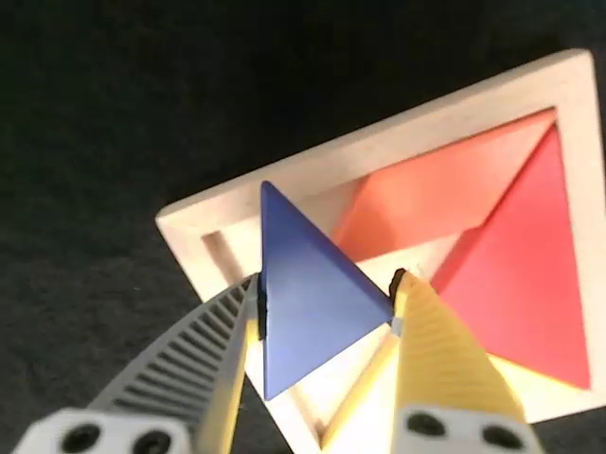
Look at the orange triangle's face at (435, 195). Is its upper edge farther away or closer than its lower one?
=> closer
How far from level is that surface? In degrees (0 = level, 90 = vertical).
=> 0 degrees
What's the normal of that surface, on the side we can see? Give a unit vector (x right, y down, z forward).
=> x=0.01, y=0.45, z=-0.89
